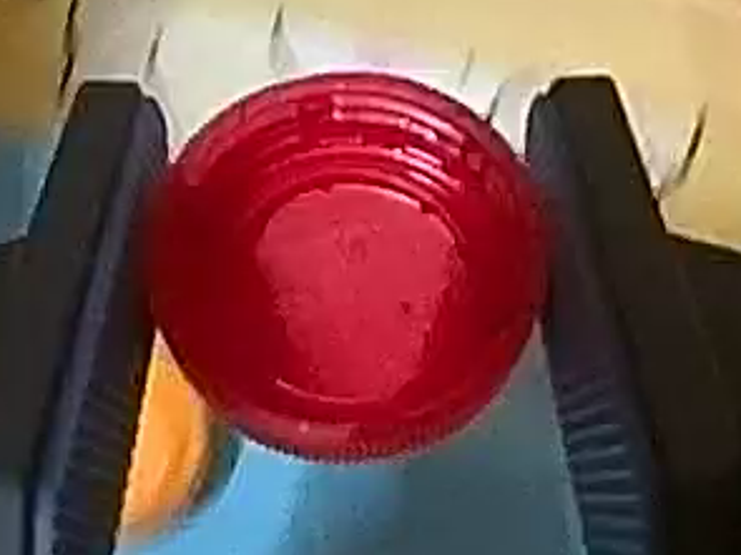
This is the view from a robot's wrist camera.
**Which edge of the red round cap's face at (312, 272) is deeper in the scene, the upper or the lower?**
upper

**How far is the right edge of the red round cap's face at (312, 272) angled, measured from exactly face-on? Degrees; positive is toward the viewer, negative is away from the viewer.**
4

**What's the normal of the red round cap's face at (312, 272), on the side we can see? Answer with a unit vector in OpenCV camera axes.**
(-0.04, -0.15, -0.99)

